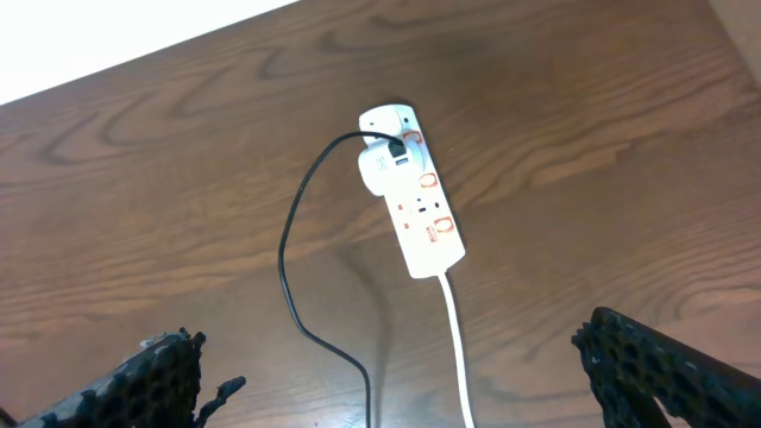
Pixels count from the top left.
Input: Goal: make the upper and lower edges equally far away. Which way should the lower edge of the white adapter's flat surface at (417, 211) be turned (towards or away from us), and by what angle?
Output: turn it away from us by 10°
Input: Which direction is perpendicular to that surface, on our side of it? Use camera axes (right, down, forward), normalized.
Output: [-0.10, -0.17, -0.98]
